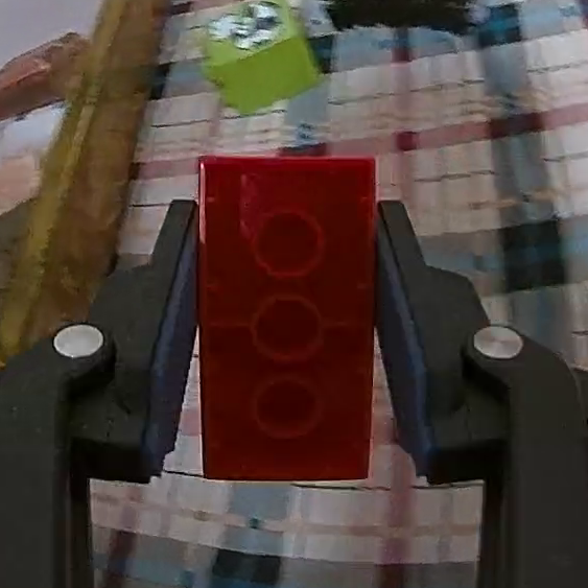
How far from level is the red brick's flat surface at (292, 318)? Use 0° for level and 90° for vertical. 40°
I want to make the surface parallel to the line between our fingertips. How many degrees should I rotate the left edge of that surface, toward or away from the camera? Turn it 1° toward the camera
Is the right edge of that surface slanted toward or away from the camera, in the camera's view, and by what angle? 0°
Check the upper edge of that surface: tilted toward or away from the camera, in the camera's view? Toward the camera
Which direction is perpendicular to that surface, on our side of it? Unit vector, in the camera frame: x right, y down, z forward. x=0.00, y=0.17, z=-0.99
